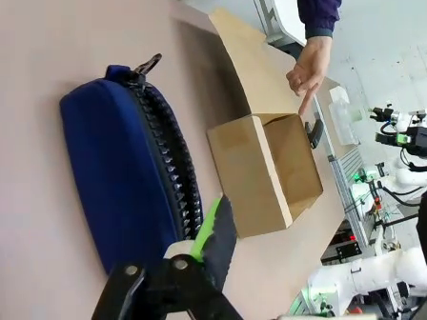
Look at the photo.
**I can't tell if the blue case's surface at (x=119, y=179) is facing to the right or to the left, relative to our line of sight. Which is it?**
To the left.

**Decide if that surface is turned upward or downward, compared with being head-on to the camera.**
Downward.

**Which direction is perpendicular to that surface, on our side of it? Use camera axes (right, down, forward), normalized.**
(-0.28, 0.12, -0.95)

